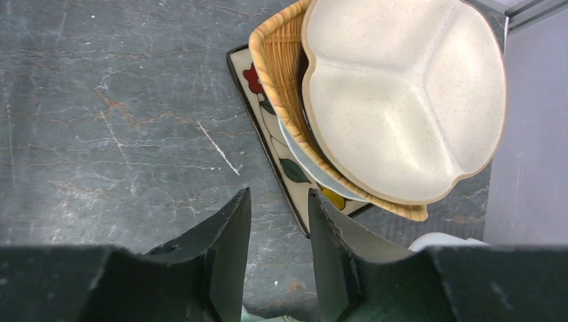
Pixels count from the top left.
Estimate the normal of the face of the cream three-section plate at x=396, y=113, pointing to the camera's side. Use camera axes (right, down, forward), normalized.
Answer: (0.30, -0.08, -0.95)
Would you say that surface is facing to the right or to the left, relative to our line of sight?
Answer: right
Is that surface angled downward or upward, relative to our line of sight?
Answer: up
